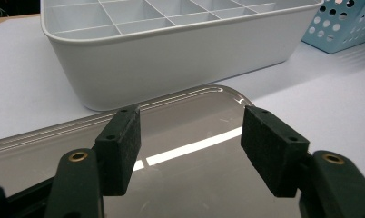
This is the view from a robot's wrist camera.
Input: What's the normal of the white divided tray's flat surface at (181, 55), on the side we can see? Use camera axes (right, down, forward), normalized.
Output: (0.45, 0.70, -0.55)
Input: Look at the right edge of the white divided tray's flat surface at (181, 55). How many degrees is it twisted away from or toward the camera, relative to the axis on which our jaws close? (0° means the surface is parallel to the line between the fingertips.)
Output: 25° away.
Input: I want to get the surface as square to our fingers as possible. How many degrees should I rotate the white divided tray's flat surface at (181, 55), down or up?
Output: Turn it 33° up.
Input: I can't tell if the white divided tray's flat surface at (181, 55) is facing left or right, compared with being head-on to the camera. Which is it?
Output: Right.
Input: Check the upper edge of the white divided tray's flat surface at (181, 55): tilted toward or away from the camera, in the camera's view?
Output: Toward.
